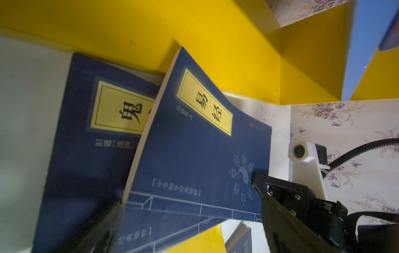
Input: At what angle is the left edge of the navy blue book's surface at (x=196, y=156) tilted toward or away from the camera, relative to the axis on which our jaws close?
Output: 43° toward
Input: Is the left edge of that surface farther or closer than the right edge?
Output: closer
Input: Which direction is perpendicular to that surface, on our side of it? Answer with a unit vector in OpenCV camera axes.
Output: (0.72, -0.03, -0.69)
